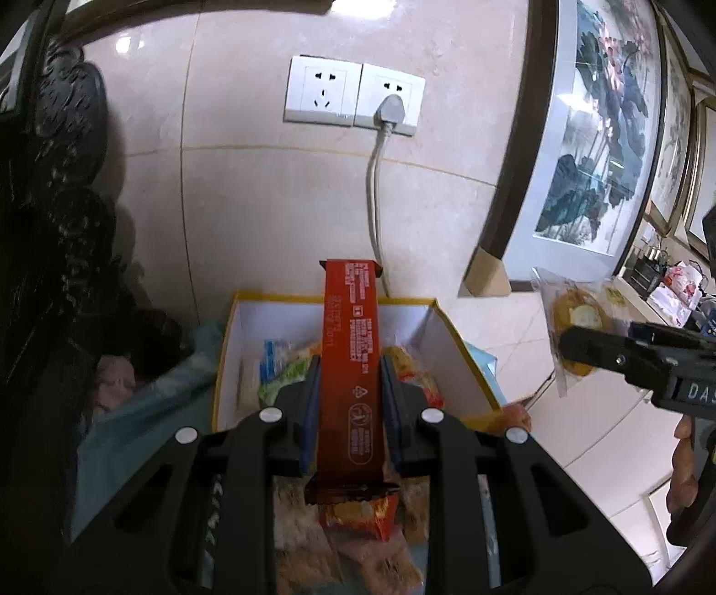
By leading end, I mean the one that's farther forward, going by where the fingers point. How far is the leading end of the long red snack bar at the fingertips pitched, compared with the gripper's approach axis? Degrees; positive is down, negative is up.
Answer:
-40
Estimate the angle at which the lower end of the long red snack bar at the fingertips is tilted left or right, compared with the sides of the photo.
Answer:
2 degrees right.
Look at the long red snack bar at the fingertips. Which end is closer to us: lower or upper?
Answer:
The lower end.
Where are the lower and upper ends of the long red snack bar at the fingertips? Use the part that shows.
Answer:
<353, 505> and <346, 259>
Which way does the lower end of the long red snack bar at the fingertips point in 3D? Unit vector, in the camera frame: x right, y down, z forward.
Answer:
(0.04, 0.83, -0.55)
